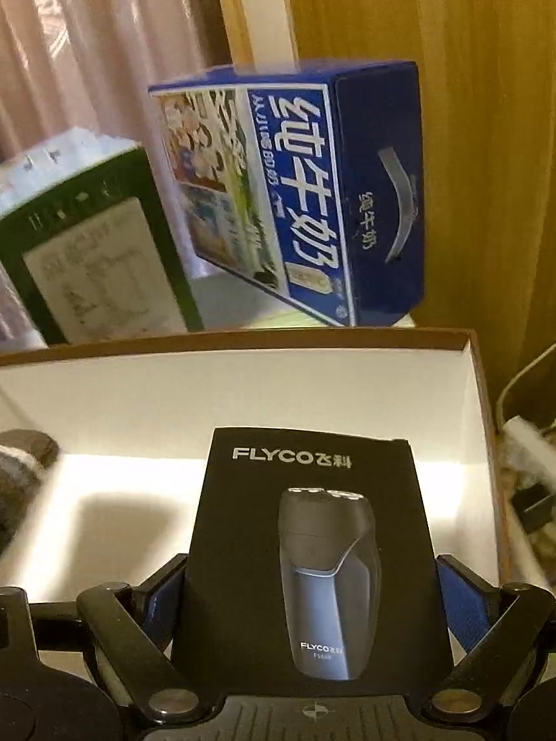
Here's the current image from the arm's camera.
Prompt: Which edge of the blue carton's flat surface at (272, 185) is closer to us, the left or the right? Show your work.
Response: Normal (right, down, forward): [-0.76, 0.53, -0.38]
Result: right

